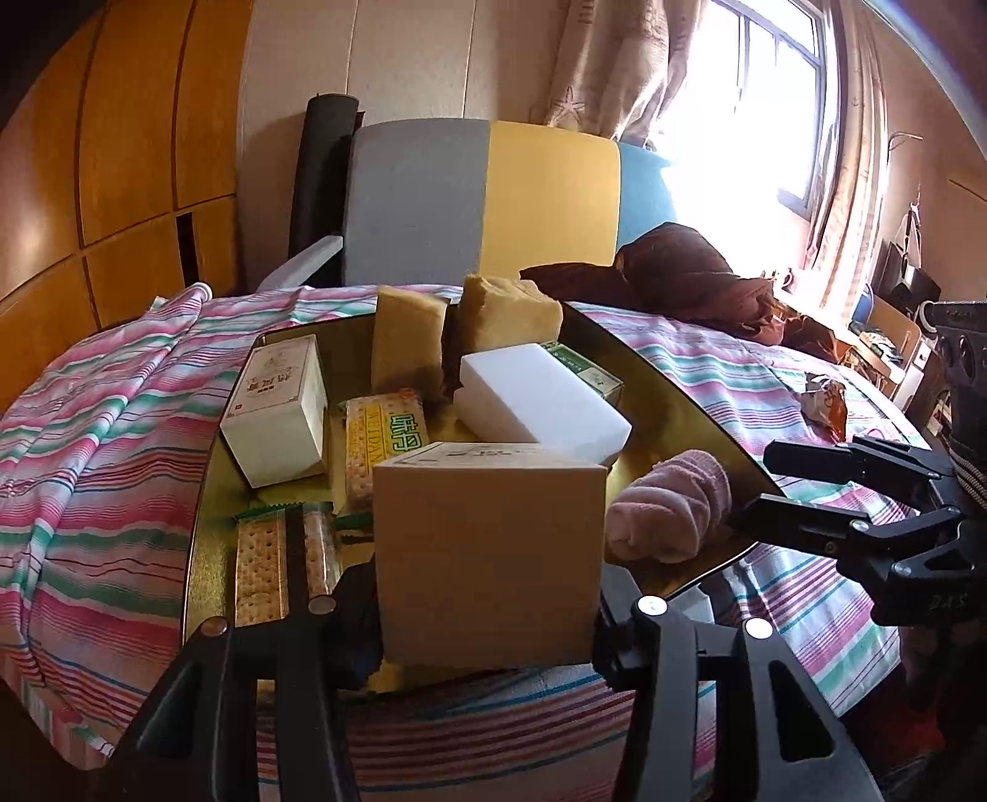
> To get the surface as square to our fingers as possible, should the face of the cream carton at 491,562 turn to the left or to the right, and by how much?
turn it 4° to the right
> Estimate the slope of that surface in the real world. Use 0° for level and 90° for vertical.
50°
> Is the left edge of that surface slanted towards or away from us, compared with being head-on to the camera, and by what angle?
2° away from us
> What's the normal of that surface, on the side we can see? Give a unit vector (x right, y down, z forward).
(-0.03, -0.09, -1.00)
